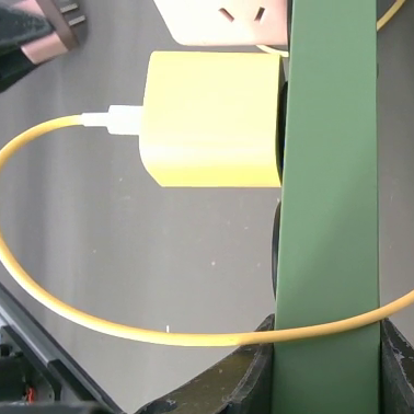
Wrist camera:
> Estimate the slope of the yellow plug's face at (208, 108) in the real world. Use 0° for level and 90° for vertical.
41 deg
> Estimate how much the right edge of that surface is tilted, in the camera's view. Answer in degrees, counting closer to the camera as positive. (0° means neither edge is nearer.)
17
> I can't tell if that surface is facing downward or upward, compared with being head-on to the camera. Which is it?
Upward
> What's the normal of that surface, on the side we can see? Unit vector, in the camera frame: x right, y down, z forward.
[-0.28, -0.32, -0.91]
